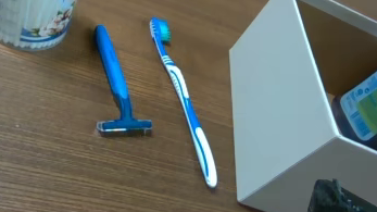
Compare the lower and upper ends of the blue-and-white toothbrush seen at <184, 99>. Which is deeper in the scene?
The upper end.

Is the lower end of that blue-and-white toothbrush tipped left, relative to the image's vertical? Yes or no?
No.

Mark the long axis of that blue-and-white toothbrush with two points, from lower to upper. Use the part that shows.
<217, 186> and <152, 18>

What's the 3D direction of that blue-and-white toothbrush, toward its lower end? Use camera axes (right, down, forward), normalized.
x=0.31, y=0.81, z=-0.49

